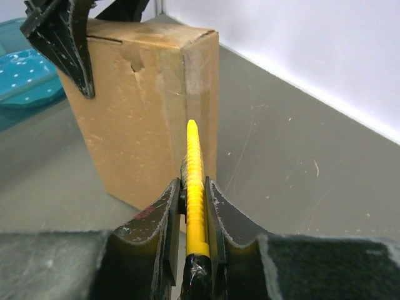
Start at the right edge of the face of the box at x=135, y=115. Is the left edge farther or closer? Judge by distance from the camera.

Farther

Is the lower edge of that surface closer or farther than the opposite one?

Farther

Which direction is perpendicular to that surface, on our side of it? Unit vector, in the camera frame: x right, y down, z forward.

x=-0.46, y=0.58, z=-0.68

